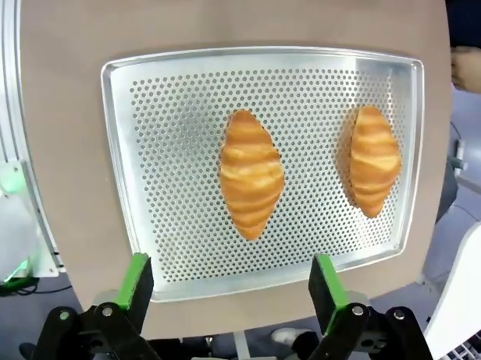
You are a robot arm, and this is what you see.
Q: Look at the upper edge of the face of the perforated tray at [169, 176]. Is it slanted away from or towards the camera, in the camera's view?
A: towards the camera
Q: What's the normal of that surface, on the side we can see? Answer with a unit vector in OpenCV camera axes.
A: [0.17, 0.31, -0.93]
